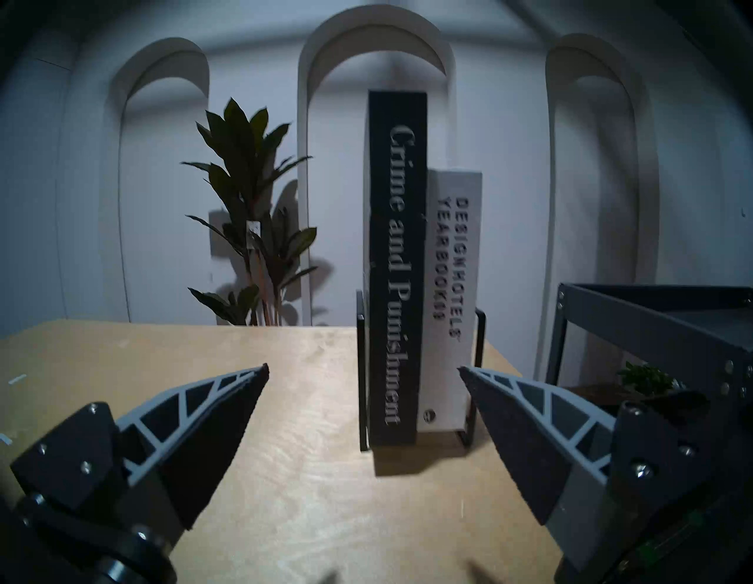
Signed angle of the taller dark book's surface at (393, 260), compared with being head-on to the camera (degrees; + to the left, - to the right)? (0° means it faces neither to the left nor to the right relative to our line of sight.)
-9
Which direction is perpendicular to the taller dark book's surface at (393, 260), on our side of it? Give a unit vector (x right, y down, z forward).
x=0.10, y=0.19, z=-0.98
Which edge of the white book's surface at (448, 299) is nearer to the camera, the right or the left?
left
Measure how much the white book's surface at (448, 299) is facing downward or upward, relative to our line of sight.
down by 13°
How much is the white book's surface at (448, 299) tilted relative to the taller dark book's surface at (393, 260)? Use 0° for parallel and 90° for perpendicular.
1°
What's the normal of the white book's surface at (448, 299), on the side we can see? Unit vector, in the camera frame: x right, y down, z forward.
x=0.08, y=0.19, z=-0.98
